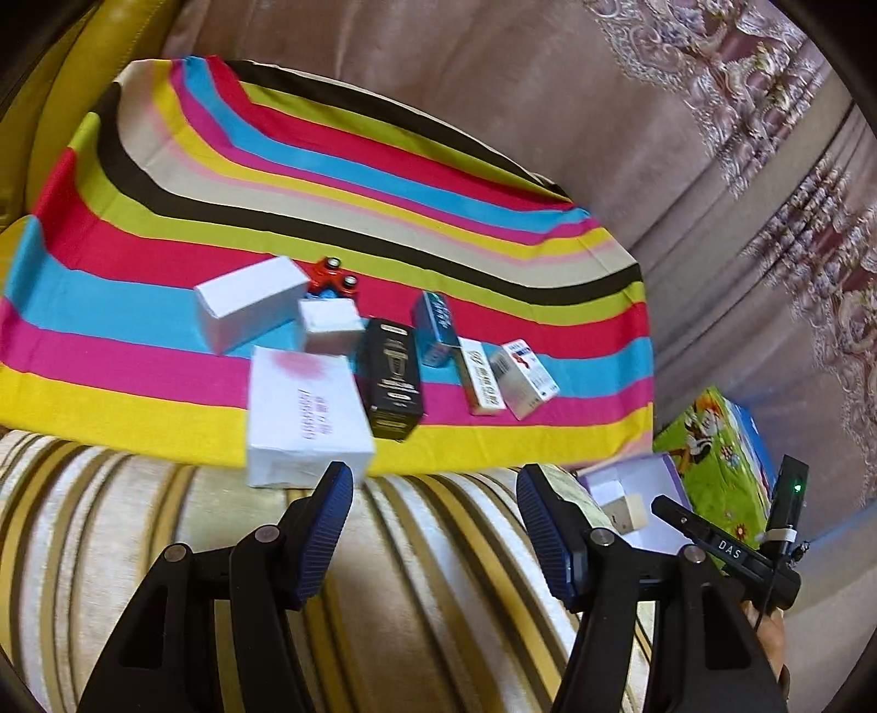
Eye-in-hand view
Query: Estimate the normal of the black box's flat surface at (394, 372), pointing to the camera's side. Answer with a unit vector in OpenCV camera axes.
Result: (0.48, -0.59, -0.64)
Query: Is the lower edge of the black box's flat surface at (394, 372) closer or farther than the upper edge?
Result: Closer.
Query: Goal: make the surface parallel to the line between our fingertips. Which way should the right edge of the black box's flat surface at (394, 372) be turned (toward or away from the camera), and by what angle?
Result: Turn it toward the camera by 27°.
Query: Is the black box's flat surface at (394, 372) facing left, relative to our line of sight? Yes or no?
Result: No.
